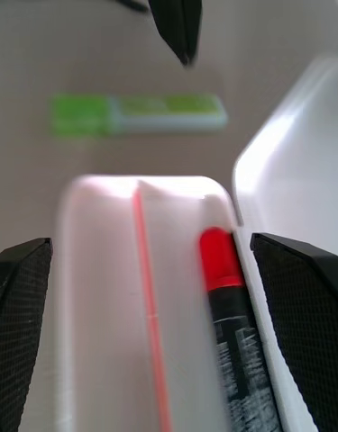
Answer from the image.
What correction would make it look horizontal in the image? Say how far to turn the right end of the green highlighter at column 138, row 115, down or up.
Turn it 2° down.
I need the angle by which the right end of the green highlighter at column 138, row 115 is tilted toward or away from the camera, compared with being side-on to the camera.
13° away.
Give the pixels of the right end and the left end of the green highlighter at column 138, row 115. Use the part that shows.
column 227, row 112 and column 51, row 117
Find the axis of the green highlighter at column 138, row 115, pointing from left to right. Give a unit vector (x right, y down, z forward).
[0.96, -0.07, 0.28]
